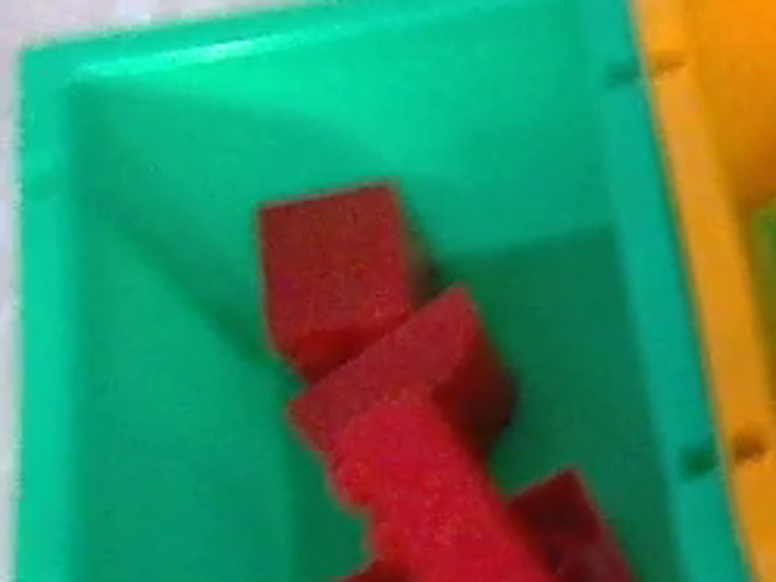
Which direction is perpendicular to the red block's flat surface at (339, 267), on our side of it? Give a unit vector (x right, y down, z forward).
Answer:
(-0.32, -0.52, -0.79)
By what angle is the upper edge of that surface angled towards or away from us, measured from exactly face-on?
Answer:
away from us by 35 degrees
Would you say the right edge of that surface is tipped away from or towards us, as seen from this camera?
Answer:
towards us
